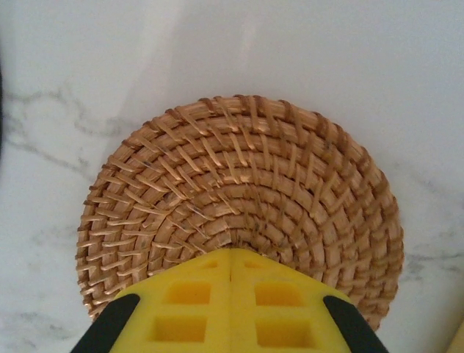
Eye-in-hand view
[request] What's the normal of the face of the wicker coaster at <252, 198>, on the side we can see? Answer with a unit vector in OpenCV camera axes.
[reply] (0.02, 0.24, -0.97)
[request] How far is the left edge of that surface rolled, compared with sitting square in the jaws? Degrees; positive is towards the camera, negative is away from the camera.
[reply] 2
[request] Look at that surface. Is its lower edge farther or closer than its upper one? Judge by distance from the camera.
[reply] Farther
